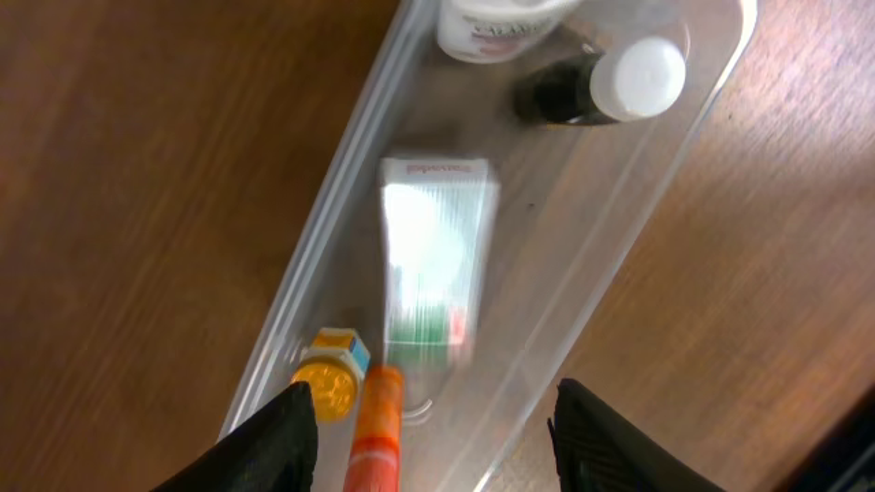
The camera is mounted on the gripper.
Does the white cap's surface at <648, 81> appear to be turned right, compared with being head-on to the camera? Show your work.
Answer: Normal (right, down, forward): (0.08, 0.32, -0.95)
Result: yes
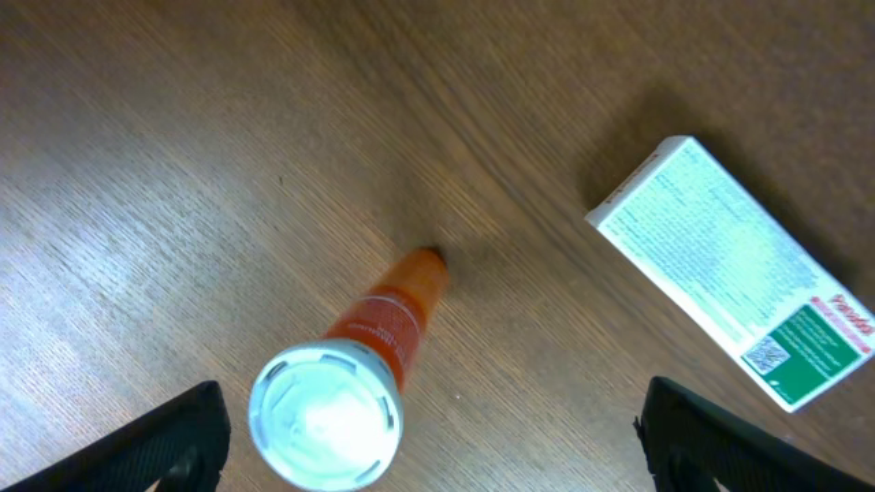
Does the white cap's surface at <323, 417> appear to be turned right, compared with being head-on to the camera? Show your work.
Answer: Normal (right, down, forward): (-0.12, 0.17, -0.98)
Result: no
